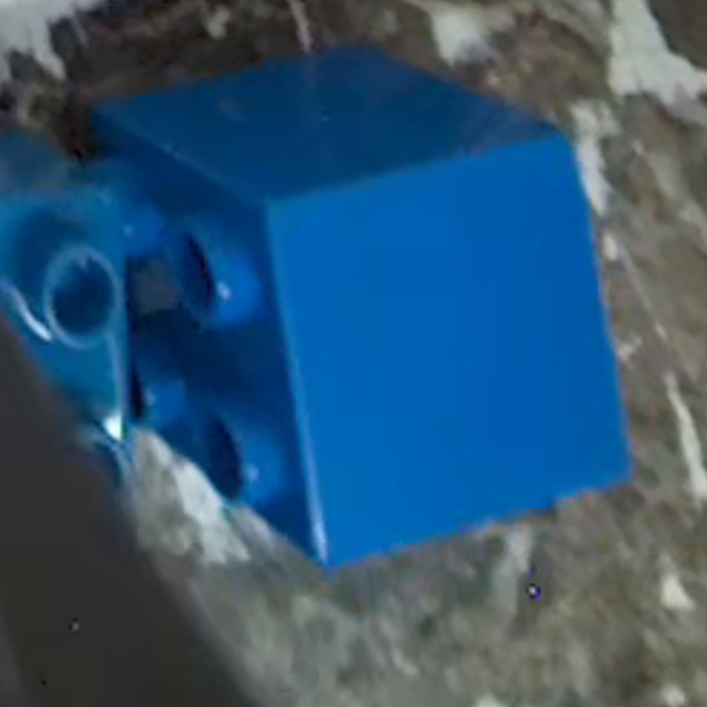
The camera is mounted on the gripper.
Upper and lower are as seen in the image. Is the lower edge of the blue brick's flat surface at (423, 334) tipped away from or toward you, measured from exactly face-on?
away from me
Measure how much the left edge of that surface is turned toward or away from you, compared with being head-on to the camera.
toward me by 41 degrees
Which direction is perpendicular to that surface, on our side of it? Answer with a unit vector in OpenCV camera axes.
[0.61, 0.28, -0.74]
